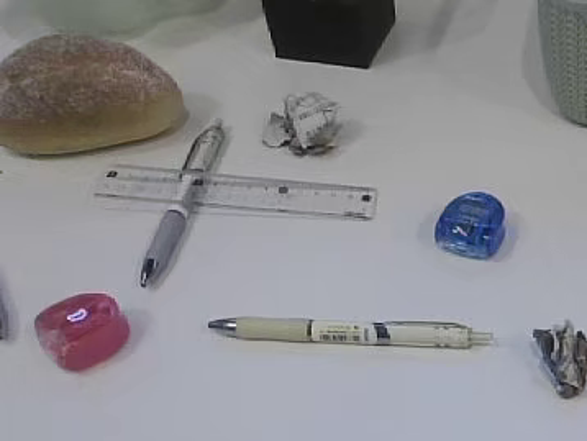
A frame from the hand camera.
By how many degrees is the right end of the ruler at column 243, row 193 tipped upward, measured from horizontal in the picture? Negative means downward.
-5
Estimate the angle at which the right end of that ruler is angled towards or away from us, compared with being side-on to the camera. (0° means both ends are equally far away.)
23° towards
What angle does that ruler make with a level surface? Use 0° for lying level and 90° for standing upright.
1°
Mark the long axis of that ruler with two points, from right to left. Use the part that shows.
column 376, row 205 and column 94, row 179
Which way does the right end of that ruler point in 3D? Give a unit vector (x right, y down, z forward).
(0.94, 0.06, -0.33)
